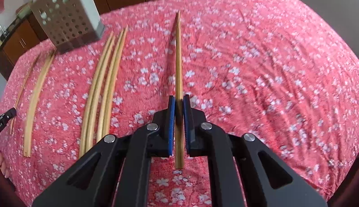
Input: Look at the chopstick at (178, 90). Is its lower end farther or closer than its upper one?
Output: closer
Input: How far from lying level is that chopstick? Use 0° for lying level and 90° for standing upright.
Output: 1 degree
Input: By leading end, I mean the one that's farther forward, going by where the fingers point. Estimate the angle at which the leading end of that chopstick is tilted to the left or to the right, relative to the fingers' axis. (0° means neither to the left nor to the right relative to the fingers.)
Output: 0 degrees
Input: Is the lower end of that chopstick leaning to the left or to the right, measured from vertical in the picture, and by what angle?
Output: 0 degrees
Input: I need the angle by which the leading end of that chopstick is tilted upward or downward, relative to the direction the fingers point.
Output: up by 32 degrees
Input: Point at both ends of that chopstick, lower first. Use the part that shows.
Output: (179, 168) and (178, 11)
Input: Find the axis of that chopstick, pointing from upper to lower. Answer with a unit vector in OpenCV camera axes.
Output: (0.01, 0.89, -0.45)
